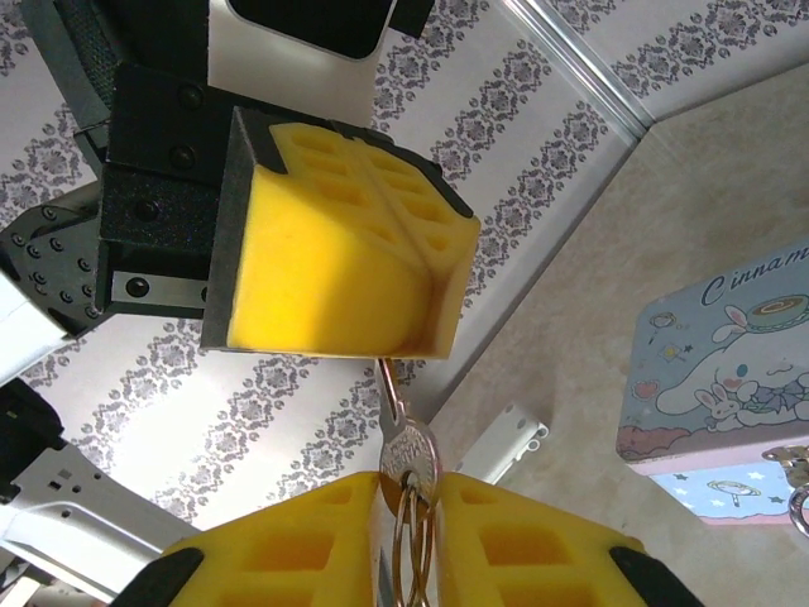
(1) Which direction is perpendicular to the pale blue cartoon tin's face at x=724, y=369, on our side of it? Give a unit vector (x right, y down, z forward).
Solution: [-0.77, -0.60, -0.22]
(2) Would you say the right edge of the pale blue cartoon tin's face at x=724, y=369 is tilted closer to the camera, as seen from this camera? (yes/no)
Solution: yes
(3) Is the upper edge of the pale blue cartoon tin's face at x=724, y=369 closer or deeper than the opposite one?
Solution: deeper
